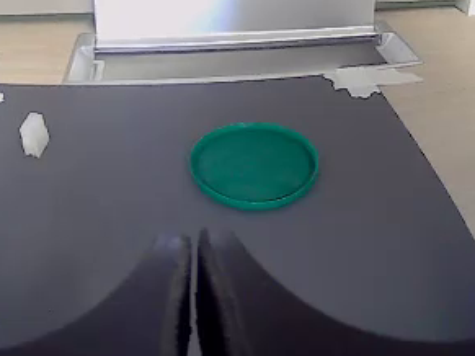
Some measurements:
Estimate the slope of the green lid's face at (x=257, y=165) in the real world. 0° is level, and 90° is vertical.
2°
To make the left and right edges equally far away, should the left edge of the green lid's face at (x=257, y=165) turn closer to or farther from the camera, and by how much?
turn it farther from the camera by 3°
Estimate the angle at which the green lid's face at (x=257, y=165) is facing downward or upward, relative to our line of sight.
upward by 47°
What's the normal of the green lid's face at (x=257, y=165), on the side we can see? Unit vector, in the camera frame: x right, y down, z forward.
[0.02, -0.71, -0.70]
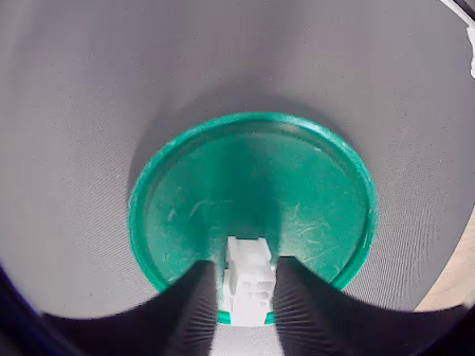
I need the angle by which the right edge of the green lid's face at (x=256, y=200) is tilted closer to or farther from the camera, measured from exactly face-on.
farther from the camera by 6°
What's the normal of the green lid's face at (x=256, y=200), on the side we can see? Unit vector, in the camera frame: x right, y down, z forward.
[0.04, 0.26, -0.97]
